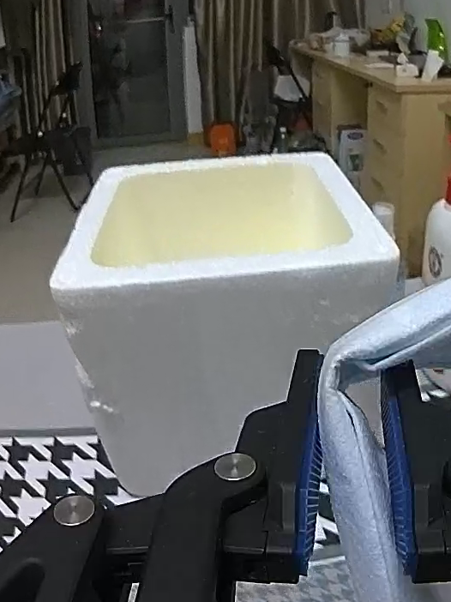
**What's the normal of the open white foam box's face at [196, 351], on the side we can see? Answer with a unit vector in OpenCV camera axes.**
[0.05, 0.53, -0.85]

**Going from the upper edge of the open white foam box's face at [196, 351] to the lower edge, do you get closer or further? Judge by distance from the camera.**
Further.

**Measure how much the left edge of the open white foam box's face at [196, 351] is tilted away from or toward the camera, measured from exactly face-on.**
1° toward the camera.

